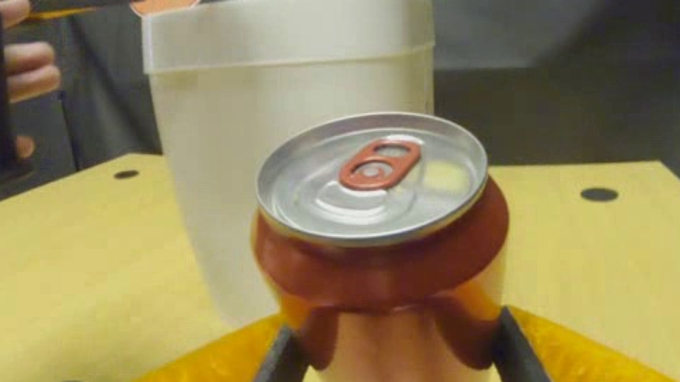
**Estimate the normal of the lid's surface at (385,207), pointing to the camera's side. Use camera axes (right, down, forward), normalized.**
x=-0.17, y=-0.73, z=-0.67

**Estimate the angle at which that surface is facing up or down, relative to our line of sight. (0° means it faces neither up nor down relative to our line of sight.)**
up by 45 degrees

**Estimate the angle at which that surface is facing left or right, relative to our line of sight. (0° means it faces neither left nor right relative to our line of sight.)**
left by 8 degrees

